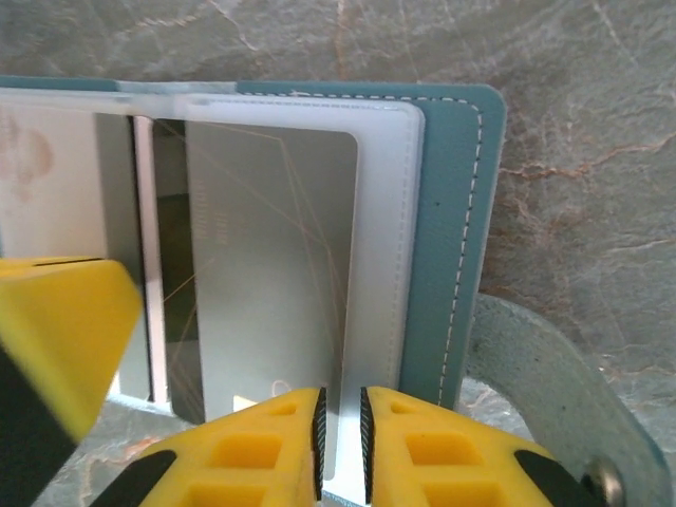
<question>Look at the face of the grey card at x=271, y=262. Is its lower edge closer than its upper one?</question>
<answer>No</answer>
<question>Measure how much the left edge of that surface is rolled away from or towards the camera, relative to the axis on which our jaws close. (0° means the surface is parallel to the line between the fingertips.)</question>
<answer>Away by 22°</answer>
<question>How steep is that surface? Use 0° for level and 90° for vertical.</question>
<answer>4°</answer>
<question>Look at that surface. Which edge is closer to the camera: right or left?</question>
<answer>Right</answer>
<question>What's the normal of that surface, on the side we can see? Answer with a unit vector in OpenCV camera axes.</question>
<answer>x=-0.38, y=0.28, z=-0.88</answer>
